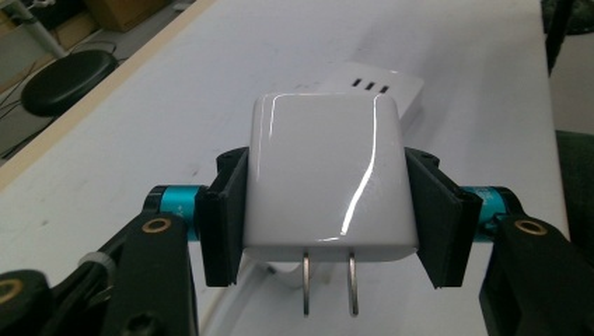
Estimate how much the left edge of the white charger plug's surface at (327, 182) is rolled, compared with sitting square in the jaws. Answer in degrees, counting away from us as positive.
4
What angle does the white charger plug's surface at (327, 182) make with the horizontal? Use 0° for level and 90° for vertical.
16 degrees
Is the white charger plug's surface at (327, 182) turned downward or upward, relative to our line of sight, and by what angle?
Up by 20 degrees
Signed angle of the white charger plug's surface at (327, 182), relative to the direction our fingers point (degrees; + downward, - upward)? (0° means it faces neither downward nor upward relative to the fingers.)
-41
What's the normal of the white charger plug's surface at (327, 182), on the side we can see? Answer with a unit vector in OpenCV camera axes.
(-0.07, -0.39, -0.92)
